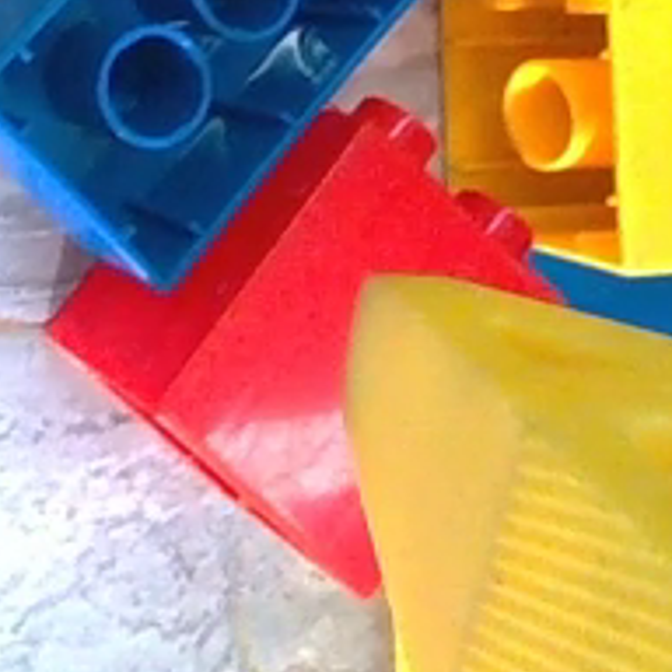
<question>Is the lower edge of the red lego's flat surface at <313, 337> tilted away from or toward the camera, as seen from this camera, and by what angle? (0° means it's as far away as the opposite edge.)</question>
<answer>away from the camera by 13°</answer>
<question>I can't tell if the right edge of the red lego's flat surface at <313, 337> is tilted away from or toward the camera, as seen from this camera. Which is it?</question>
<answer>away from the camera</answer>
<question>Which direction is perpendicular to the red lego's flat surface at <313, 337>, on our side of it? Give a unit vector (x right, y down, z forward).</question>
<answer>(0.48, 0.20, -0.86)</answer>
